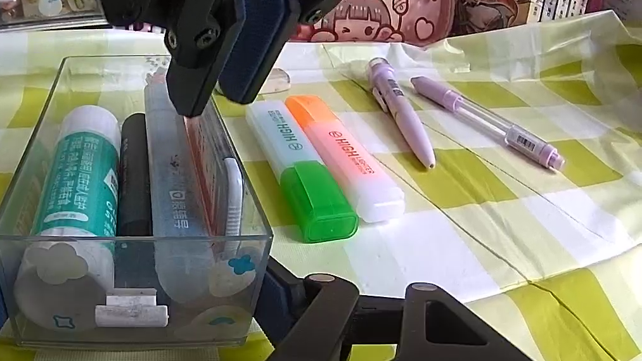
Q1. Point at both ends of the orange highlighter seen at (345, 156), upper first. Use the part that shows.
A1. (294, 91) and (392, 222)

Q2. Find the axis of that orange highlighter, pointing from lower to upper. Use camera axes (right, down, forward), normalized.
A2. x=-0.34, y=-0.54, z=0.77

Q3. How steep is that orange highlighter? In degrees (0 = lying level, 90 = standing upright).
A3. 1 deg

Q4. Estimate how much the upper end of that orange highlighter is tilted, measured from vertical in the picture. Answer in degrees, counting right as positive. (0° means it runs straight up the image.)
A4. -37

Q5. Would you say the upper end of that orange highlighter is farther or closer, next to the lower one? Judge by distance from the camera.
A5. Farther

